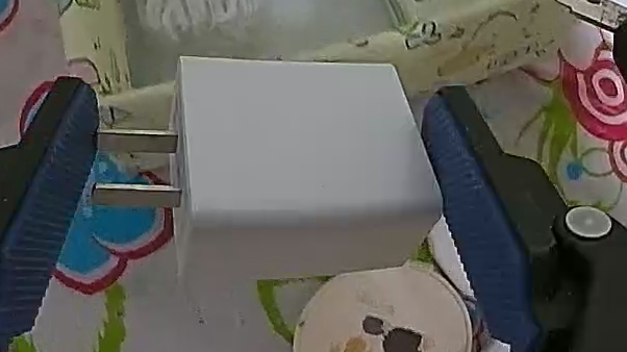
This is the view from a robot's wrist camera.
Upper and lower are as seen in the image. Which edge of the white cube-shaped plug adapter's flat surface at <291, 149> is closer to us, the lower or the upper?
the lower edge
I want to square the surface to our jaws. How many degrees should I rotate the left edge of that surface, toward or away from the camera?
turn it 7° away from the camera
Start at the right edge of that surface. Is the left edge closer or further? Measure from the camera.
closer
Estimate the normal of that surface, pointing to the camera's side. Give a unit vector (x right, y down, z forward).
[0.20, -0.45, -0.87]
